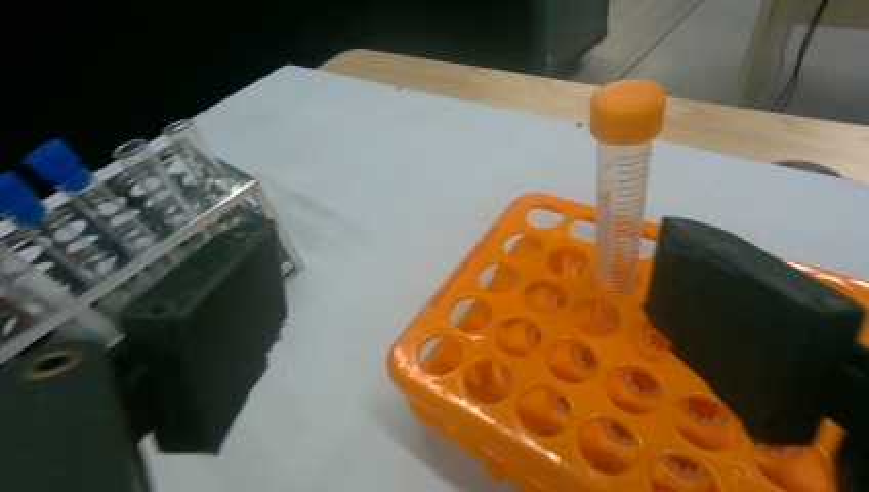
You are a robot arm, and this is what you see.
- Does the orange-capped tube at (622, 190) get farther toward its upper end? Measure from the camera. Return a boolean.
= False
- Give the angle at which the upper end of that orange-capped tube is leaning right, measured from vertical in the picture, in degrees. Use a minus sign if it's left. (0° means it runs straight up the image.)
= 4
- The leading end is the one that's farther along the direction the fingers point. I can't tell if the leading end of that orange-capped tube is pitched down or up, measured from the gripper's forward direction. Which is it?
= Down
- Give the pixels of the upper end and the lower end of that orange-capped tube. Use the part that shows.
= (629, 81) and (615, 292)
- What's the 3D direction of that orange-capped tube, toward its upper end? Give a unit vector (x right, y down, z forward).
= x=-0.24, y=-0.69, z=-0.69
